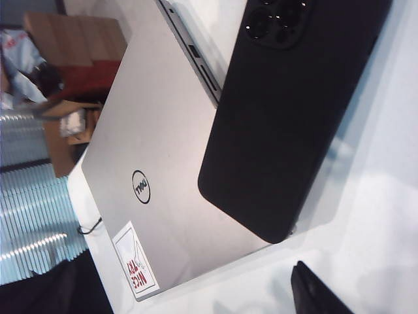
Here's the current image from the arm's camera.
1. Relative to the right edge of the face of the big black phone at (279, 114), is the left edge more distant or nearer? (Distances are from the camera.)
More distant.
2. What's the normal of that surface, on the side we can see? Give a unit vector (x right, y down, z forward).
[-0.62, 0.13, -0.78]
